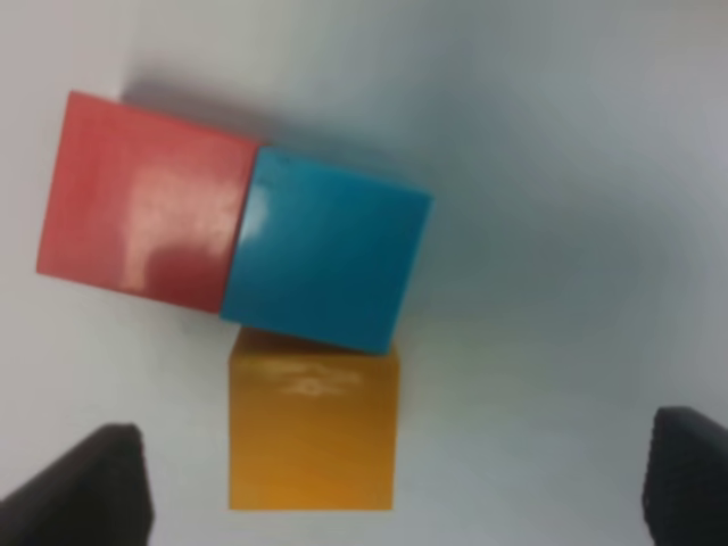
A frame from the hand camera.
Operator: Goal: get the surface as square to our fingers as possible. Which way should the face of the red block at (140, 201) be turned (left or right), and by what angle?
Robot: Turn it left by 3 deg.
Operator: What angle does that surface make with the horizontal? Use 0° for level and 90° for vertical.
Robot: 2 deg.
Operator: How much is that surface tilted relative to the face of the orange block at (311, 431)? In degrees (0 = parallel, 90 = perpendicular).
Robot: 3 deg.
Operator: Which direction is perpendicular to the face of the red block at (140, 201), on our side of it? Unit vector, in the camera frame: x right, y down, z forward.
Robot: x=0.08, y=0.19, z=-0.98
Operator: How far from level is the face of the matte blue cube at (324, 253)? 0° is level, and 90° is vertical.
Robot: 3 deg.
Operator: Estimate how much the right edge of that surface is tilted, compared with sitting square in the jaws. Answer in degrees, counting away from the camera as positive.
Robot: 3
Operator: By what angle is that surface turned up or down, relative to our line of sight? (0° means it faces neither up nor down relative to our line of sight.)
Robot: Down by 8 deg.
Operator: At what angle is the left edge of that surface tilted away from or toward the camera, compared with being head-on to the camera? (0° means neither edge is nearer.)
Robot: Toward by 2 deg.
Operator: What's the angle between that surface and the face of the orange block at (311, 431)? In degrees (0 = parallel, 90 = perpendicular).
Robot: 3 deg.
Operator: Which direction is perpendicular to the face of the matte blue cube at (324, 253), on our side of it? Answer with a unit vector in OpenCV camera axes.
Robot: x=0.08, y=0.17, z=-0.98
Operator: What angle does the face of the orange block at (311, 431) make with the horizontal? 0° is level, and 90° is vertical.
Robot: 1 deg.
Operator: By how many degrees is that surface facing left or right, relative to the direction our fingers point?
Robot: Right by 1 deg.
